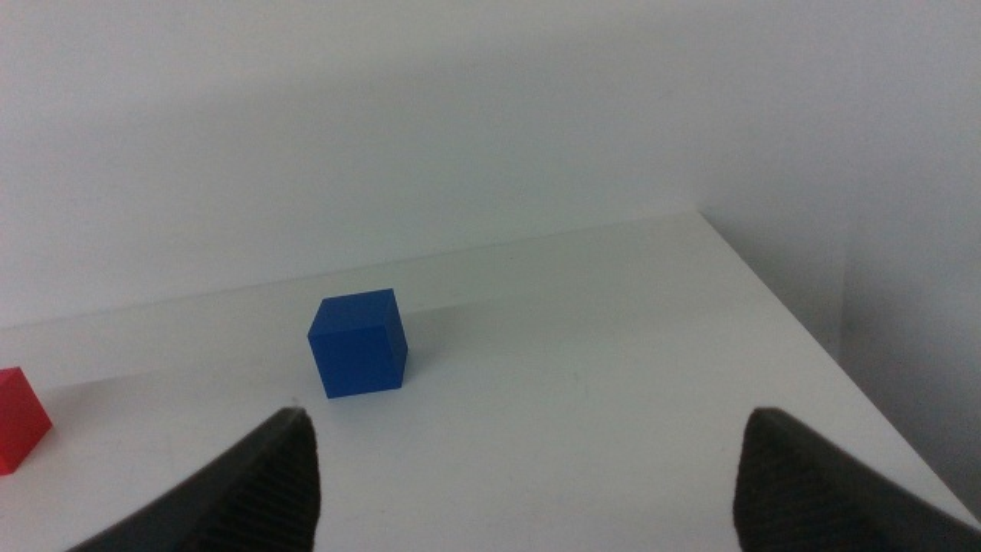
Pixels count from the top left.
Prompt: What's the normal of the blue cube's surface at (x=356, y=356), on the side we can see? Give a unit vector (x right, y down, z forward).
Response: x=0.08, y=0.52, z=-0.85

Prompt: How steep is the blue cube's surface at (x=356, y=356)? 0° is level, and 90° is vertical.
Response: 84°

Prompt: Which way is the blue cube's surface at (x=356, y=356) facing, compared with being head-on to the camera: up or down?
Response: down

